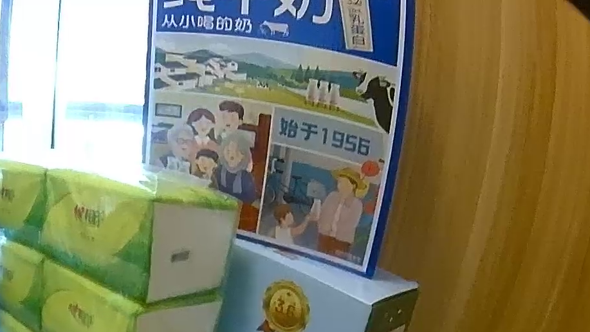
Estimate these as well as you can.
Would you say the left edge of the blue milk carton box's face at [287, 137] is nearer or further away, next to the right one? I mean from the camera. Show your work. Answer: Normal (right, down, forward): (-0.17, 0.04, -0.98)
Result: further away
